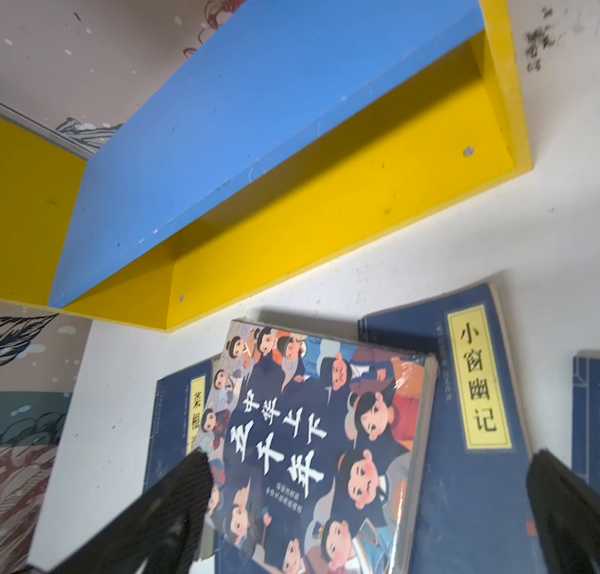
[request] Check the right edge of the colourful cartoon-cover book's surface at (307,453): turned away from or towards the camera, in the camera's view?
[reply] Towards.
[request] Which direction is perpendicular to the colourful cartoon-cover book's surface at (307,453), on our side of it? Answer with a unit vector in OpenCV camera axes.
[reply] (-0.66, -0.30, -0.69)
